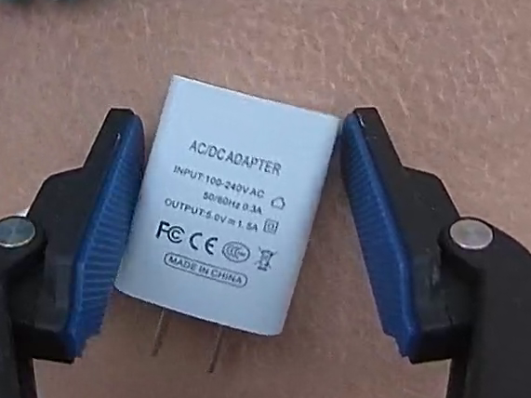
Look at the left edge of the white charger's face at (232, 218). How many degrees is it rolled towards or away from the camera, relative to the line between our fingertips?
3° away
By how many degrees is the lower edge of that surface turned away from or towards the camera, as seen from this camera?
6° away
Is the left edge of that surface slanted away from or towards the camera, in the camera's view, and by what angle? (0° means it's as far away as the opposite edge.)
4° away
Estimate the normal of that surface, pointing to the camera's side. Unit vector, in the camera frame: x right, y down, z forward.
x=-0.01, y=0.08, z=-1.00
